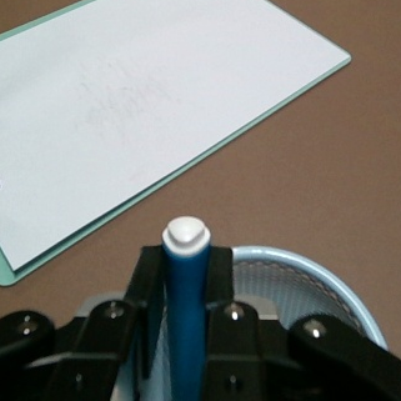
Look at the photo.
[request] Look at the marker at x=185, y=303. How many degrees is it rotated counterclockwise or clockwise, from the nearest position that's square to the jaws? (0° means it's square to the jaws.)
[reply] 1° clockwise
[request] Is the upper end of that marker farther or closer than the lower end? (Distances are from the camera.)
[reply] closer
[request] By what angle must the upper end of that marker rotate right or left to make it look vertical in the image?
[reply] 0°
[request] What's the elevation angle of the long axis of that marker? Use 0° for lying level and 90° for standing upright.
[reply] 51°
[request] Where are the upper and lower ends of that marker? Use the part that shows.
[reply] x=185, y=216 and x=185, y=400
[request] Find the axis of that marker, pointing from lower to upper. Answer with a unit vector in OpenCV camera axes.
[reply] x=0.00, y=-0.95, z=-0.33
